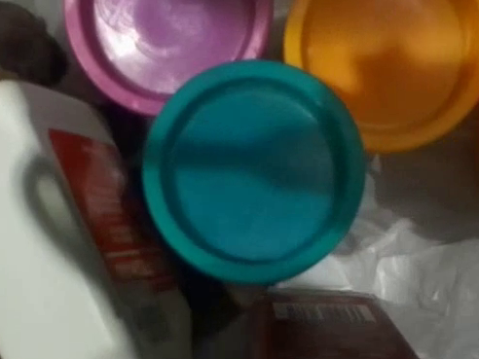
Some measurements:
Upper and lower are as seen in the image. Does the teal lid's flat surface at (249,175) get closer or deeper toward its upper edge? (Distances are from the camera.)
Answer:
Deeper
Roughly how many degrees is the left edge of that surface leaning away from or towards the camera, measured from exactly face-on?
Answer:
2 degrees away
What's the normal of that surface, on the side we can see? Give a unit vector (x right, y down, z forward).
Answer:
x=-0.05, y=-0.16, z=-0.99
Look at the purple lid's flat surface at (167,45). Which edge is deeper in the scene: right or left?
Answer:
Left
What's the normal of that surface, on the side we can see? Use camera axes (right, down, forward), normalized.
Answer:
x=-0.10, y=0.03, z=-0.99
